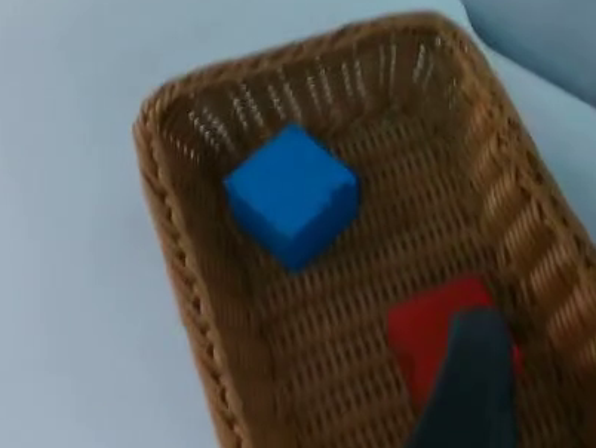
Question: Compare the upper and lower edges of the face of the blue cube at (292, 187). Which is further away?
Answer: Upper

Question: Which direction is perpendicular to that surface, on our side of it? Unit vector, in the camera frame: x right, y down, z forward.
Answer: (-0.07, -0.44, -0.90)

